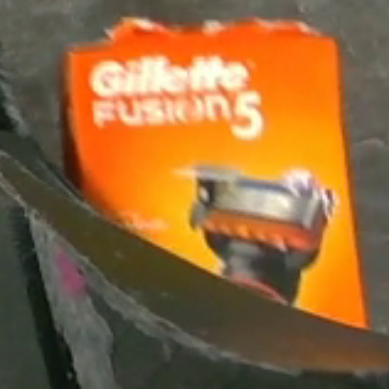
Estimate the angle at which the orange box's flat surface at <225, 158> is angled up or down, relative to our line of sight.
down by 1 degree

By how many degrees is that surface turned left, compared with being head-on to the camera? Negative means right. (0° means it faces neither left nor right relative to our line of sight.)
-19

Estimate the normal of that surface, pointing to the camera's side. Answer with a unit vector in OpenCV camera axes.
[0.31, 0.05, -0.95]

